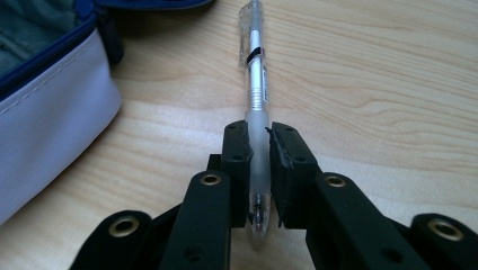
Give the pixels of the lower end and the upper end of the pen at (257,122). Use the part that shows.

(263,239) and (251,0)

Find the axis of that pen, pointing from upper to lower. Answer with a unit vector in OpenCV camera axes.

(0.02, 0.92, -0.40)

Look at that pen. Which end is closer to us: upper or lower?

The lower end.

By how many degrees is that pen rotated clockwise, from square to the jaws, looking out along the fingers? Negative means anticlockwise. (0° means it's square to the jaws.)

-1

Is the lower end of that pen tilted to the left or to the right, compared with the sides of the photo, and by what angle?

To the right by 3 degrees.

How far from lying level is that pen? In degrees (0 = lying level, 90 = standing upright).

5 degrees.

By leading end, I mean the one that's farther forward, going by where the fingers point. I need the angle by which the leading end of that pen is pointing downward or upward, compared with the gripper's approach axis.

Upward by 49 degrees.

